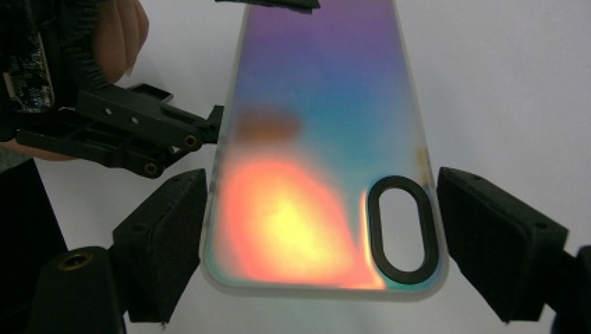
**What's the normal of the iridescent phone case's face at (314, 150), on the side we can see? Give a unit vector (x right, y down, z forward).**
[-0.01, -0.49, -0.87]

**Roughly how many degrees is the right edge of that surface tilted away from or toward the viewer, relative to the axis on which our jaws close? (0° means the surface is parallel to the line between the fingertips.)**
Toward by 1°

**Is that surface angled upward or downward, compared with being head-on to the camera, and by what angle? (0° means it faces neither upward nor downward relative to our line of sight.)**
Up by 33°

